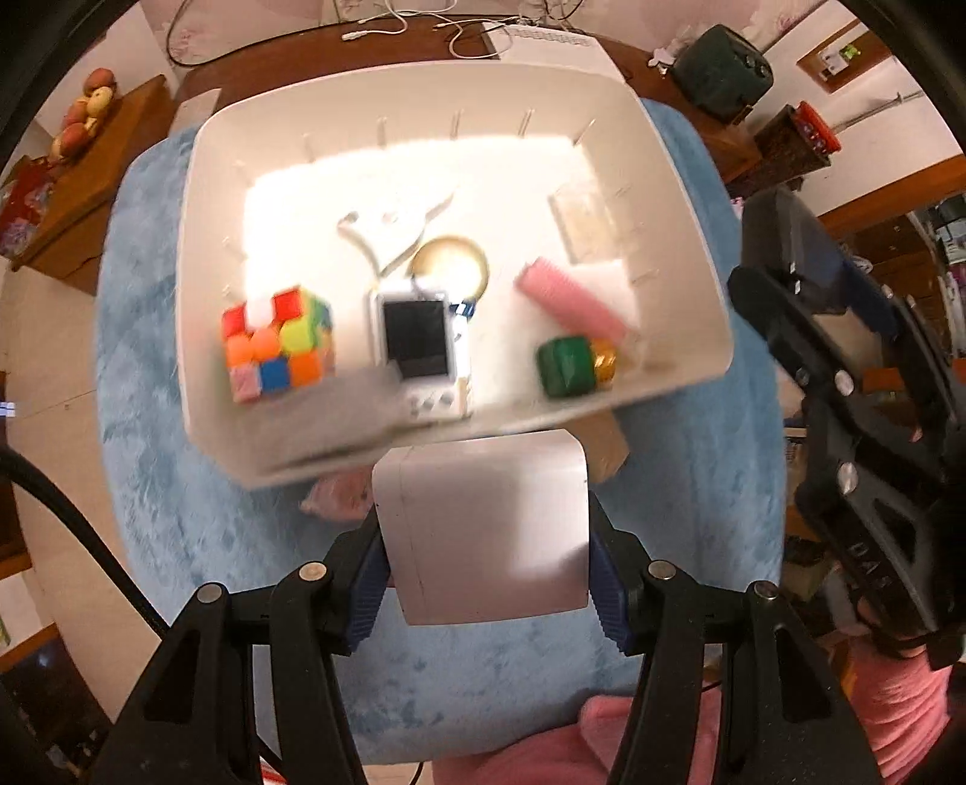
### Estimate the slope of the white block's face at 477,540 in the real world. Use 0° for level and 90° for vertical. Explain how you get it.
Normal (right, down, forward): [0.03, 0.06, -1.00]
Up: [0.18, -0.07, -0.98]
Result: 12 degrees

